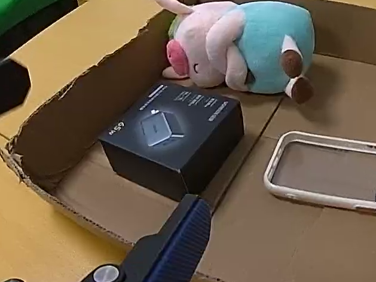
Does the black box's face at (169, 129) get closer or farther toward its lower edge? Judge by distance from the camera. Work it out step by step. Normal (right, down, forward): x=-0.20, y=-0.72, z=-0.66
Result: Closer.
